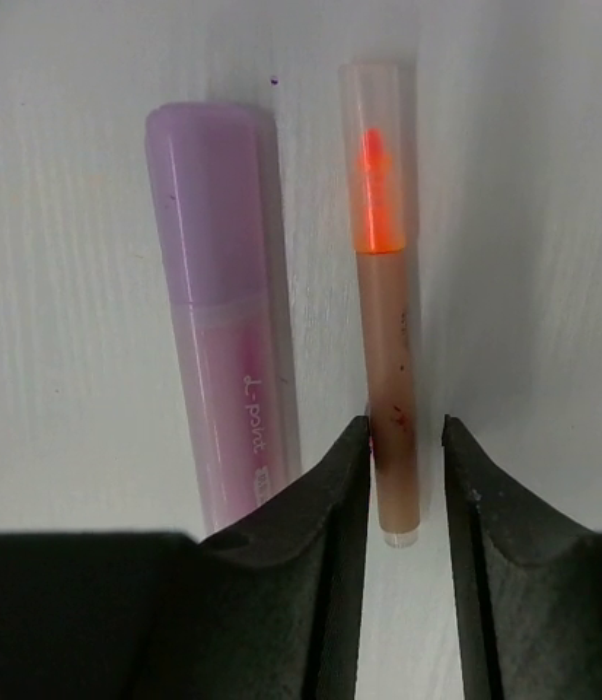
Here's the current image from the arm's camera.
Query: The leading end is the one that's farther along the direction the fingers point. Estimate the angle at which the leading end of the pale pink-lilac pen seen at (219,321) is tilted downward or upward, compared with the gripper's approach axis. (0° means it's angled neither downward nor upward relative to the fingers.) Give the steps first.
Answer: Ends: upper (194,103); lower (244,526)
Axis, lower to upper (right, down, forward): x=-0.06, y=-0.94, z=-0.34
Fingers: x=0.12, y=-0.76, z=0.64
Result: Up by 61 degrees.
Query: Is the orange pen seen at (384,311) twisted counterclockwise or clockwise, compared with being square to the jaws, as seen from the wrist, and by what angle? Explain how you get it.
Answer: Ends: upper (367,64); lower (400,546)
Axis, lower to upper (right, down, forward): x=-0.11, y=-0.96, z=-0.27
Fingers: x=0.12, y=-0.76, z=0.64
Result: CCW by 3 degrees.
